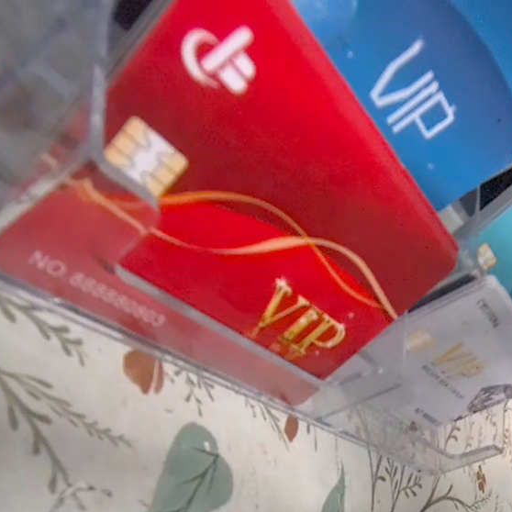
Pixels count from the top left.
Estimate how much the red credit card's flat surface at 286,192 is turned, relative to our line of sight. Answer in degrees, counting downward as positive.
41

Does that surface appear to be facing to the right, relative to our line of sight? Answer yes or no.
Yes

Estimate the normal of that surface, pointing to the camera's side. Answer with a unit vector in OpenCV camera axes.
[0.35, 0.66, -0.67]

